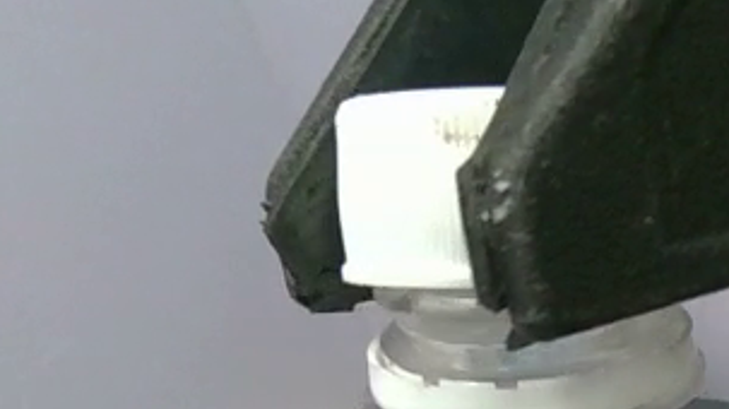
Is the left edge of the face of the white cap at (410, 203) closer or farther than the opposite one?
farther
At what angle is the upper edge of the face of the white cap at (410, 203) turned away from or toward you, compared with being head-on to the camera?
0 degrees
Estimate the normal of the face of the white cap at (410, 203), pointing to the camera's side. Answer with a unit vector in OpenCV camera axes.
x=-0.60, y=0.01, z=-0.80
